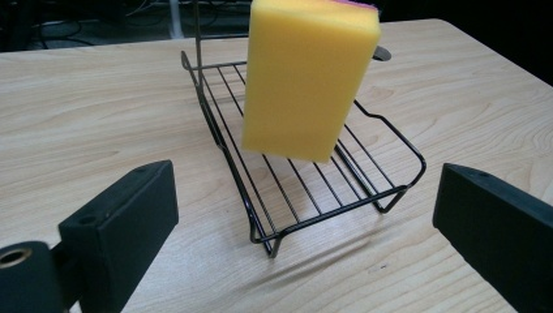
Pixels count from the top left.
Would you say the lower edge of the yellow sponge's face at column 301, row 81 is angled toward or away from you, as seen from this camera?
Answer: away
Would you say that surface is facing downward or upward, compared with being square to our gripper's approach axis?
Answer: down
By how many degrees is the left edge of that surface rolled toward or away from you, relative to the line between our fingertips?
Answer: 2 degrees away
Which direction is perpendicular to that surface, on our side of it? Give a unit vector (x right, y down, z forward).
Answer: x=-0.04, y=0.72, z=-0.70
